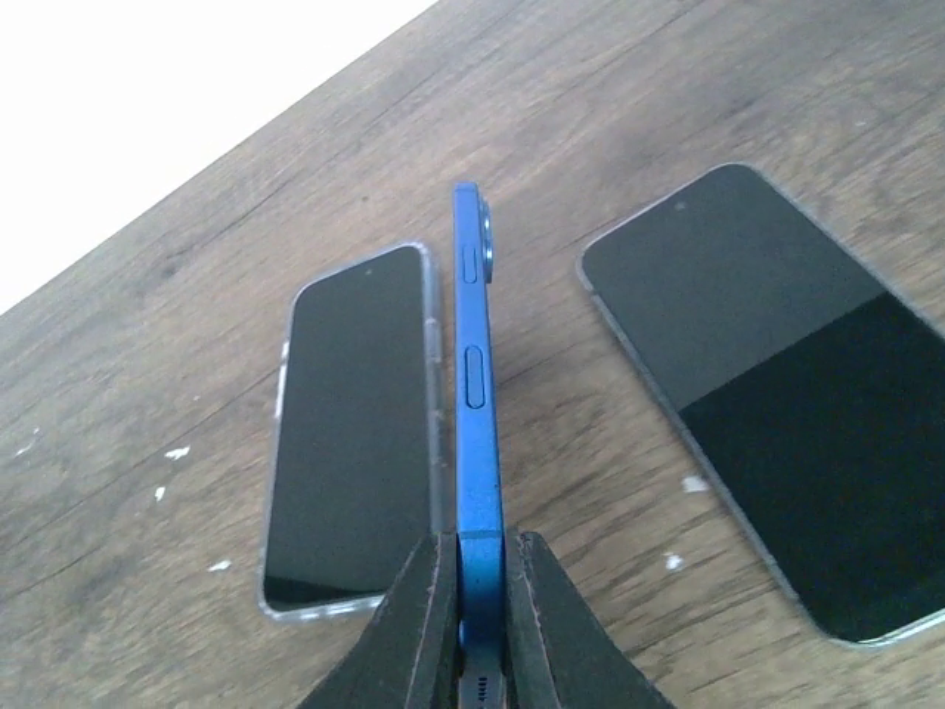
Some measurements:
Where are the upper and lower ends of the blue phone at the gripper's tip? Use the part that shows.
(469, 183) and (487, 707)
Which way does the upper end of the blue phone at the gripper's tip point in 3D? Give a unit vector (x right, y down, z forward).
(-0.02, -0.76, 0.65)
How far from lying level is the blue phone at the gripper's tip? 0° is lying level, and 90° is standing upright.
7 degrees
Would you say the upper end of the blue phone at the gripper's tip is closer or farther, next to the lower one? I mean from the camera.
farther
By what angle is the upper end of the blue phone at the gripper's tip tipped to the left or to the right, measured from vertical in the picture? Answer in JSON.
{"direction": "left", "degrees": 2}
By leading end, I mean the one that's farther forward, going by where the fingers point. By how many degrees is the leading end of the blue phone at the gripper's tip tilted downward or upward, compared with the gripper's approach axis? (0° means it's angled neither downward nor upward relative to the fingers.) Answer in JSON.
{"direction": "up", "degrees": 25}
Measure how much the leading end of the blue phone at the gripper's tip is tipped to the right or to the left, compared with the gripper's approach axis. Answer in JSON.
{"direction": "left", "degrees": 2}
